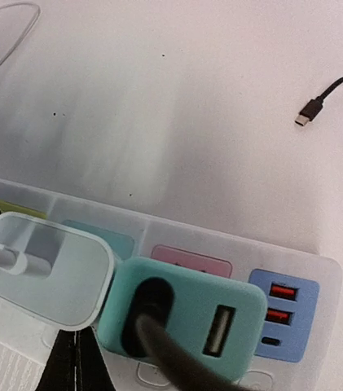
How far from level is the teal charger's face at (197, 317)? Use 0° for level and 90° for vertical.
4 deg

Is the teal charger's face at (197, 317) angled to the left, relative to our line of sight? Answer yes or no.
no

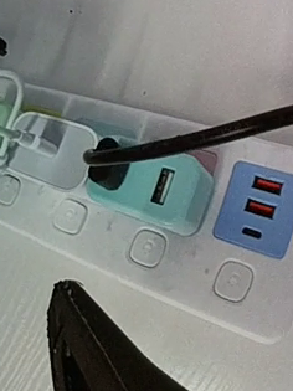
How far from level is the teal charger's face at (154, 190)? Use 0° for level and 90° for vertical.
8 deg

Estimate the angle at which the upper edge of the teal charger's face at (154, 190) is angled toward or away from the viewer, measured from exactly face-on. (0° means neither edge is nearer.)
away from the viewer by 3 deg

